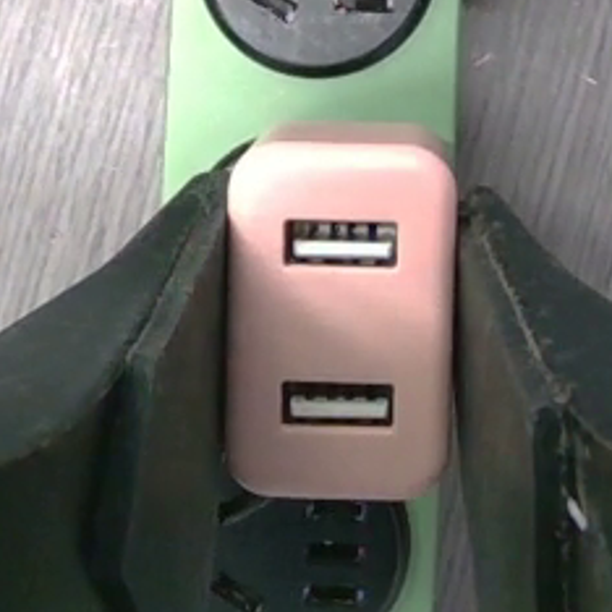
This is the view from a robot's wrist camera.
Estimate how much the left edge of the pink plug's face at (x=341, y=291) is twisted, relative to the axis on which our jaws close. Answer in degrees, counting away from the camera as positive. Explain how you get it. Normal (right, down, forward): [-0.05, 0.23, -0.97]
Line between the fingertips: [1.00, 0.00, -0.04]
Result: 0
